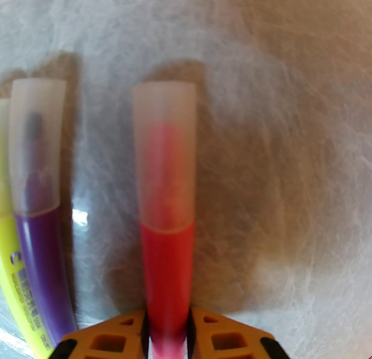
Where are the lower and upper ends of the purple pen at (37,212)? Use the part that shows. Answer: (67,343) and (37,78)
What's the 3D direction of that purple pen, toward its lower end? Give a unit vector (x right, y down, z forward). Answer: [-0.10, 0.97, 0.22]
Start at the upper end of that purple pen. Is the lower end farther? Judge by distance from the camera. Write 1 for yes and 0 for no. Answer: 1
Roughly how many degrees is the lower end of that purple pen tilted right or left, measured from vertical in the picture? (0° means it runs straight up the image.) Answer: right by 6°
